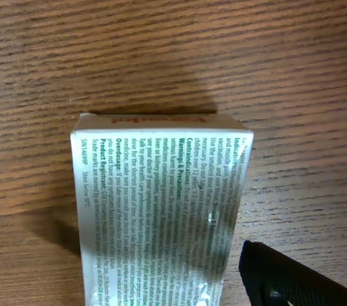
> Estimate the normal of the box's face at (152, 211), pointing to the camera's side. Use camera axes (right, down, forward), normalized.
[0.19, 0.37, -0.91]
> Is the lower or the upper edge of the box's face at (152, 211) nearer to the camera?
upper
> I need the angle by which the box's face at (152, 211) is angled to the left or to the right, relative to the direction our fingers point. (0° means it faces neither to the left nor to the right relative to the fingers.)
0°
